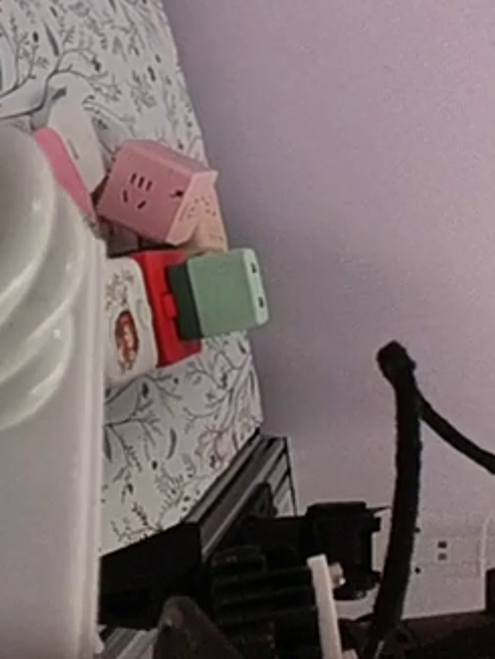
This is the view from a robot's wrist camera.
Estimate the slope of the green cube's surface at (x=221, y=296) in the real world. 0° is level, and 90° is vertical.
51°
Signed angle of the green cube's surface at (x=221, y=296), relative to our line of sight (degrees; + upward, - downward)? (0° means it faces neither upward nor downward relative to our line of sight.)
-2
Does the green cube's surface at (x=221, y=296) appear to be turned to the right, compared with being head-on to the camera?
yep
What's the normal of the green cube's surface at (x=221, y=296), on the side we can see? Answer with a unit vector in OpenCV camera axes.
x=0.40, y=0.08, z=-0.91
